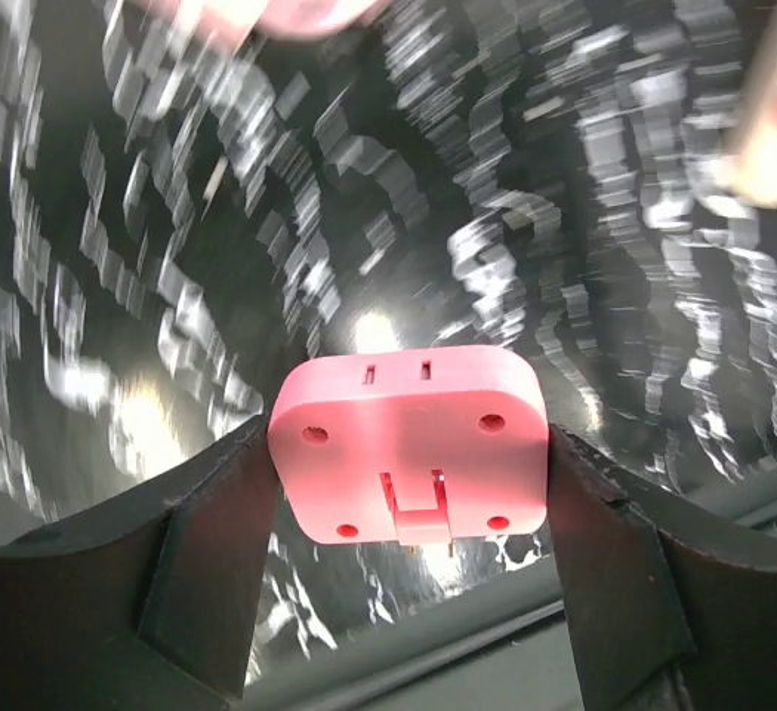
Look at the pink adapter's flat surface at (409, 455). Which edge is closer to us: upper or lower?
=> Upper.
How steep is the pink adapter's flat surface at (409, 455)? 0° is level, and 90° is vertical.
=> 38 deg.
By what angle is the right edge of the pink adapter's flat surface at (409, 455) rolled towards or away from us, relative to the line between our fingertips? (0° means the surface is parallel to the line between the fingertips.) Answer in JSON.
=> {"direction": "none", "degrees": 0}
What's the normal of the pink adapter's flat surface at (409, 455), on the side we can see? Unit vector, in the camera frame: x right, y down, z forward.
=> (-0.04, 0.60, -0.80)
